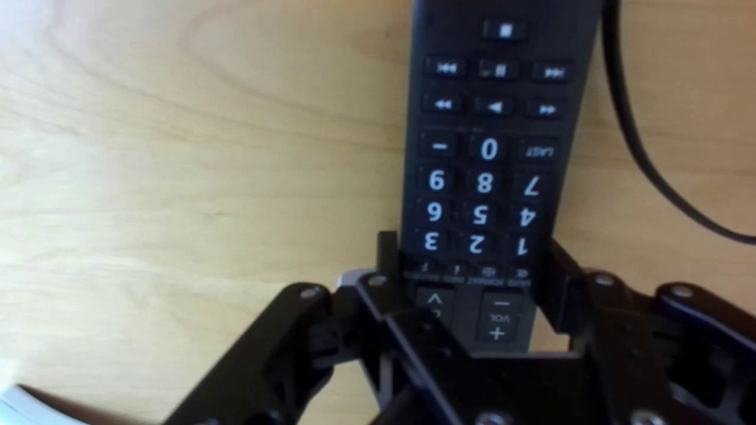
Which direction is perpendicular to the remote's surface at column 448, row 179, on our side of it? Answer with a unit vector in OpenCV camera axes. [-0.08, 0.39, -0.92]
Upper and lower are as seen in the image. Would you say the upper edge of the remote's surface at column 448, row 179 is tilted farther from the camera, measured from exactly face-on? no
